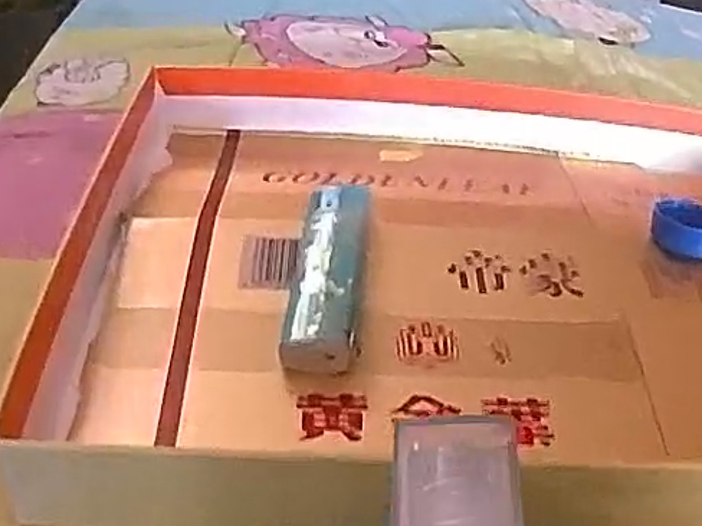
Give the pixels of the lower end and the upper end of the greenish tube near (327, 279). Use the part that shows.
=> (314, 374) and (342, 184)
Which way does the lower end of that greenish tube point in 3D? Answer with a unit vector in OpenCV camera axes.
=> x=-0.08, y=0.64, z=-0.76
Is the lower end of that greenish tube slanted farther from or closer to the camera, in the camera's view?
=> closer
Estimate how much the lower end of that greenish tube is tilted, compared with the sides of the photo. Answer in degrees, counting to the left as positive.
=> 9
